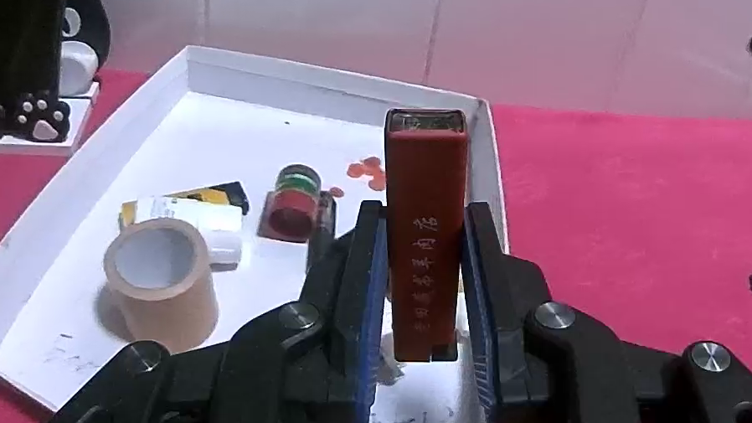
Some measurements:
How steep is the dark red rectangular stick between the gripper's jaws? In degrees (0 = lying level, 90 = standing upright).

79 deg

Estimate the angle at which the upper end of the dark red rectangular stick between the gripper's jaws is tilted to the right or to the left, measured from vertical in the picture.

1 deg right

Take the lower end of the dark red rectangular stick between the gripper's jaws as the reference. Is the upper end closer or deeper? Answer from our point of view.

Closer

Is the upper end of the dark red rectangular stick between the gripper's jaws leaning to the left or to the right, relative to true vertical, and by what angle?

10 deg left

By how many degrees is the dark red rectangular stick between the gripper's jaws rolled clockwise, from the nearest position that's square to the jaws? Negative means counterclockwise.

0

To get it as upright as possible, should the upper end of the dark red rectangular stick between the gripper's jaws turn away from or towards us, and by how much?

Turn it 5 deg towards us

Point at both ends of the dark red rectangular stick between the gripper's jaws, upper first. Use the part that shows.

x=428, y=109 and x=423, y=363

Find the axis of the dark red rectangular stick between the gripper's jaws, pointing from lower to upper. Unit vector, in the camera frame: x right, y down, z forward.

x=-0.03, y=-0.81, z=-0.58

